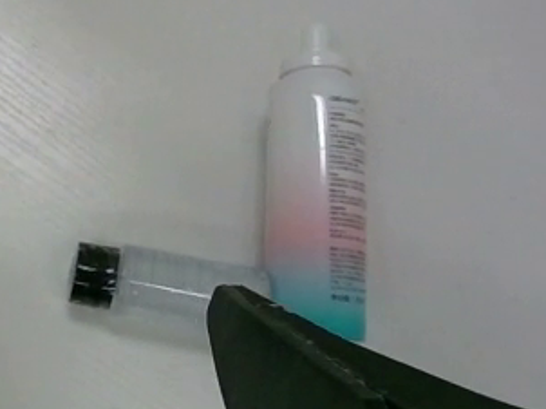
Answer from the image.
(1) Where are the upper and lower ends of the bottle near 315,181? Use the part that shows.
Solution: 312,24 and 318,337
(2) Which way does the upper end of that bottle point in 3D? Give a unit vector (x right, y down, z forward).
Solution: [0.00, -0.97, 0.23]
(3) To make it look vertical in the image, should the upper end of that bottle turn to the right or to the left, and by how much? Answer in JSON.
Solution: {"turn": "right", "degrees": 1}
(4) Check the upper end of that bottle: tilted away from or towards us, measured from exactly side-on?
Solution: away
